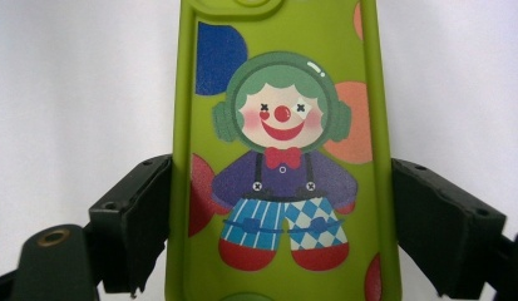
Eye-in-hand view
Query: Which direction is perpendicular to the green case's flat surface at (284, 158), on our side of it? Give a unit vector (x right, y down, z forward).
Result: (0.00, -0.17, -0.99)
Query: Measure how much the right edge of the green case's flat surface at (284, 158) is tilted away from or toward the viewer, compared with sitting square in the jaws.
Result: toward by 2 degrees
